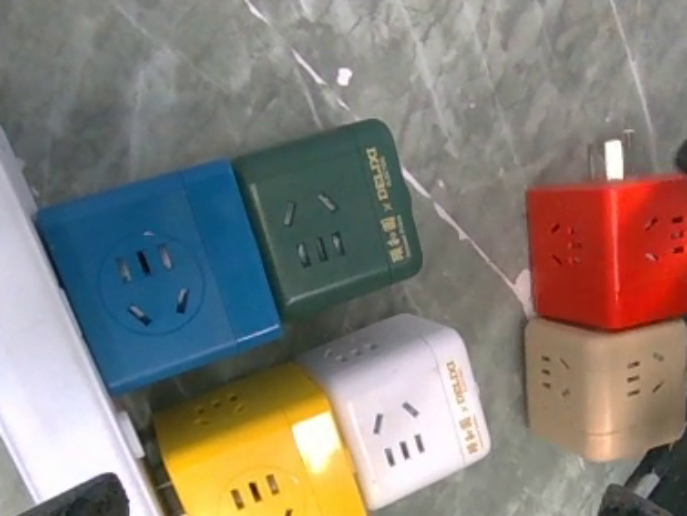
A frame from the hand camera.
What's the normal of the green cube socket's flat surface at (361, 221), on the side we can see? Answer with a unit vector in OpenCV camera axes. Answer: (0.30, 0.07, -0.95)
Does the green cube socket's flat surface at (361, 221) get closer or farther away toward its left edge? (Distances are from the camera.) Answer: Closer
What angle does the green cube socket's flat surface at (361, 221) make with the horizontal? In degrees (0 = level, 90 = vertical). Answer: 5°
